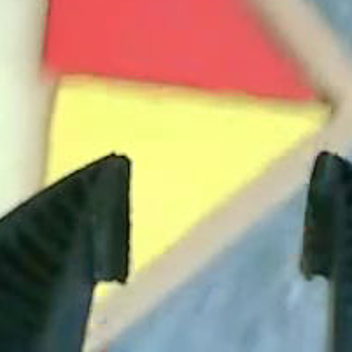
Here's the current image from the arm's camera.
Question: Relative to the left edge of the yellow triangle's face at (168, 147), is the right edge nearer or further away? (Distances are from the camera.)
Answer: Further away.

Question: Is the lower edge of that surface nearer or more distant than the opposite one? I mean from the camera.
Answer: More distant.

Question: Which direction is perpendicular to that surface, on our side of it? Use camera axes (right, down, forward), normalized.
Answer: [0.16, 0.23, -0.96]

